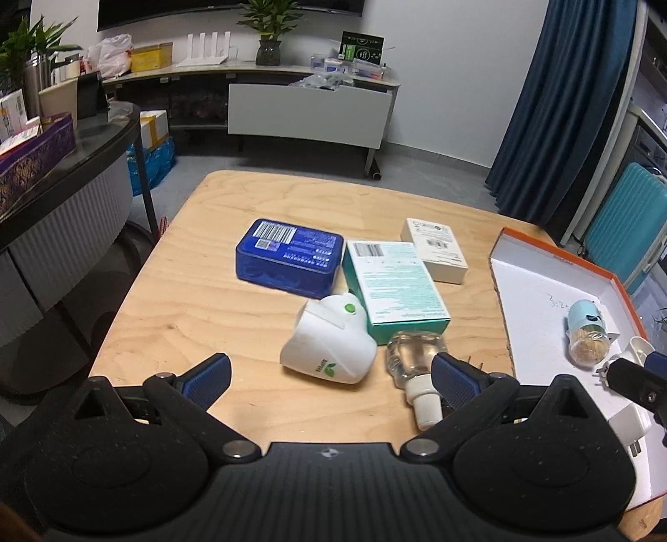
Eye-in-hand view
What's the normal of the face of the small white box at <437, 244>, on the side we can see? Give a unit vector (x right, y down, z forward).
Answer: x=0.16, y=-0.72, z=-0.68
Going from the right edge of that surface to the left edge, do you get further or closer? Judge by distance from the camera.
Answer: Closer
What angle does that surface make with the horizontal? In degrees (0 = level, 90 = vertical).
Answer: 1 deg
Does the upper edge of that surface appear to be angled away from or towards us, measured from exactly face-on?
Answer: Away
